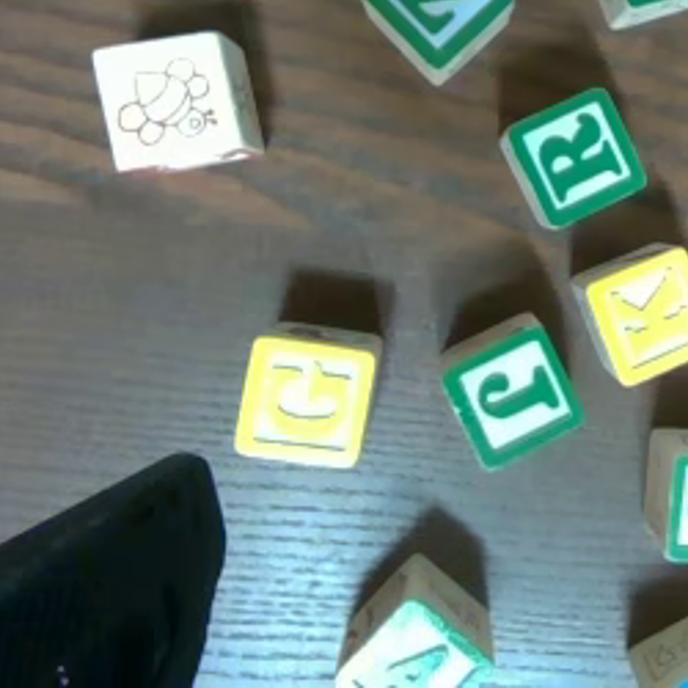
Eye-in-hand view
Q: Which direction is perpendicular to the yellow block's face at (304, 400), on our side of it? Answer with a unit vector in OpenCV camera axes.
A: [-0.08, 0.15, -0.99]
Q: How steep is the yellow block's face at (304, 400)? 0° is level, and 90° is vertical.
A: 1 degree
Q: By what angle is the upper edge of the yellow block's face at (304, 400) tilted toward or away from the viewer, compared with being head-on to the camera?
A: 12 degrees toward
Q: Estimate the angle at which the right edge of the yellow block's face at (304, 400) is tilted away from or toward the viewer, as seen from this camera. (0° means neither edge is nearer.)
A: 7 degrees toward
